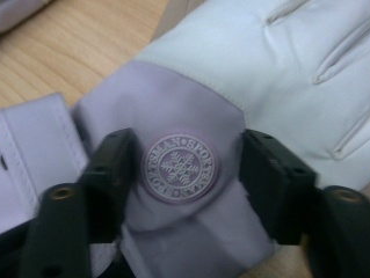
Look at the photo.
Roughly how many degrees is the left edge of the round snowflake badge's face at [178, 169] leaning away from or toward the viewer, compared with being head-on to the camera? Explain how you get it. Normal (right, down, forward): [0.03, -0.06, -1.00]
Result: 0°
